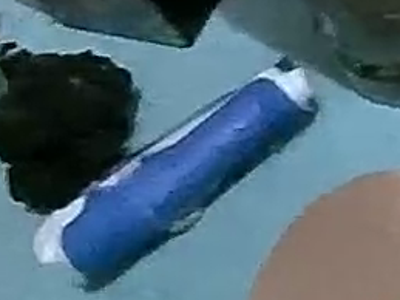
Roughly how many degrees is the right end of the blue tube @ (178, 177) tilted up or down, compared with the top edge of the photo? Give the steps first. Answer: Ends: right (308, 78); left (51, 276)
Result: up by 38 deg
